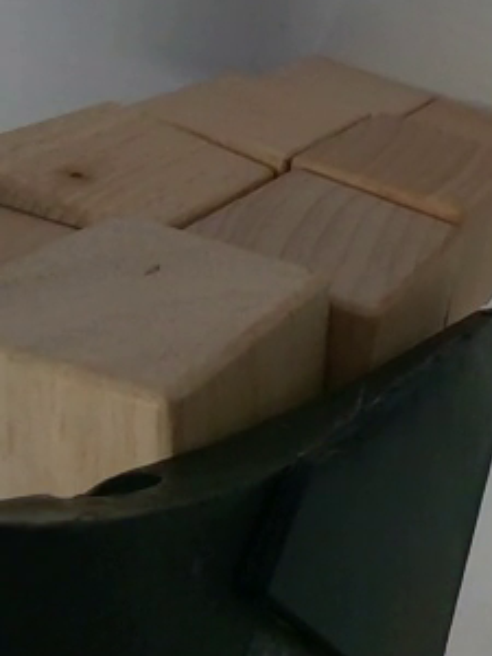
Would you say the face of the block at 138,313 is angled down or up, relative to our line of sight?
up
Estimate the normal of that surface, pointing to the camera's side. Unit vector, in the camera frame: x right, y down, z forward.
x=-0.02, y=-0.82, z=-0.57
